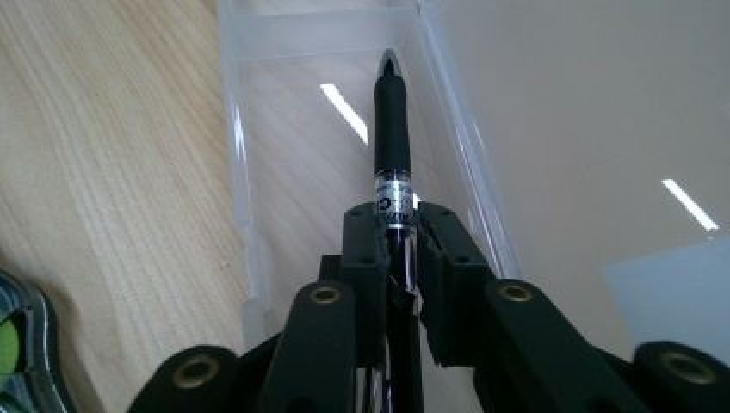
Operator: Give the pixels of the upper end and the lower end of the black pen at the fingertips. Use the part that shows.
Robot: 385,50 and 411,412
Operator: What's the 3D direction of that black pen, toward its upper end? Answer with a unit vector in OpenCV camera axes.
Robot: (-0.03, -0.92, 0.39)
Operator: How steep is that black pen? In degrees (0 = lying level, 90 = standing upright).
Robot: 3°
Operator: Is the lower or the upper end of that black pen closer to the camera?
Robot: lower
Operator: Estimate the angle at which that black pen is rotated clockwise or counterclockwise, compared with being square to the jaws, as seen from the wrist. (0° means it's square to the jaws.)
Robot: 3° CCW
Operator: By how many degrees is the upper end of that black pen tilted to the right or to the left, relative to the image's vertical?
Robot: 4° left
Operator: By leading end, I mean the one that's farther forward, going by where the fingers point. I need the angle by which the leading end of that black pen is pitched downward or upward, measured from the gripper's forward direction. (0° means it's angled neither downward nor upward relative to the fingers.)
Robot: 49° up
